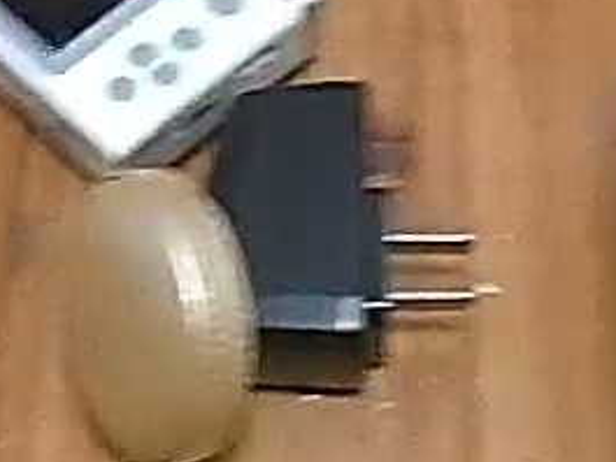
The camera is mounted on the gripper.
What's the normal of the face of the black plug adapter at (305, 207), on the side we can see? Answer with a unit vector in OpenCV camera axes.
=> x=-0.03, y=-0.50, z=-0.87
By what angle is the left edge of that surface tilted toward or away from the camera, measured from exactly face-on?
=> away from the camera by 2°
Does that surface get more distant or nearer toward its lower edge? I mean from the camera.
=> nearer
